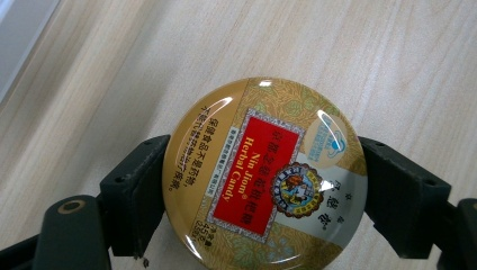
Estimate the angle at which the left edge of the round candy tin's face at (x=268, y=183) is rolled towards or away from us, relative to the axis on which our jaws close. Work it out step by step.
Normal (right, down, forward): x=-0.01, y=-0.08, z=-1.00
Line between the fingertips: x=1.00, y=0.00, z=0.00
Result: 0°.
